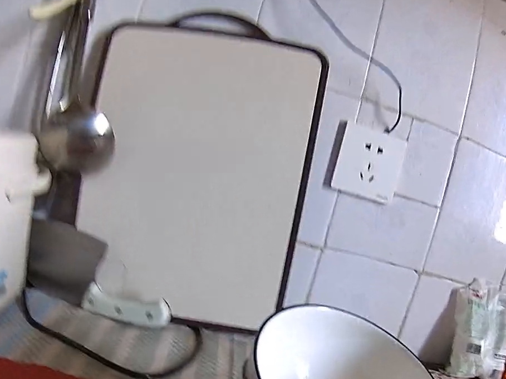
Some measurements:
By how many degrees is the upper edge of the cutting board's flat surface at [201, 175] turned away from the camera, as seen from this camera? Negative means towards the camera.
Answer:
3
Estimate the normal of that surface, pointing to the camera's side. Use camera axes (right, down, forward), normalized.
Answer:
x=0.06, y=-0.02, z=-1.00
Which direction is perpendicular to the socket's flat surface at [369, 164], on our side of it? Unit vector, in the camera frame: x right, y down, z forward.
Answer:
x=0.06, y=0.10, z=-0.99
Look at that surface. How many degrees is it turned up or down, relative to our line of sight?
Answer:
Down by 3 degrees.
